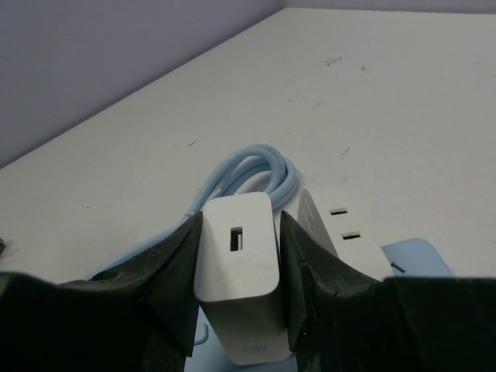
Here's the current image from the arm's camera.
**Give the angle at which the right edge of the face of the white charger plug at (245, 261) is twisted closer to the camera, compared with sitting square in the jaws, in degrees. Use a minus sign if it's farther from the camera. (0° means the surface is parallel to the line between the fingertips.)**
1

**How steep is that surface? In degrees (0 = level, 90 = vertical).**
16°.

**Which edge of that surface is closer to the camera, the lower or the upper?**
The lower edge.

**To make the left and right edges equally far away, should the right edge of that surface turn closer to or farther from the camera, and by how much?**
Turn it 3° farther from the camera.

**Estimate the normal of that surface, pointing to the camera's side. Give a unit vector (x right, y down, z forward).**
x=-0.04, y=-0.73, z=-0.68

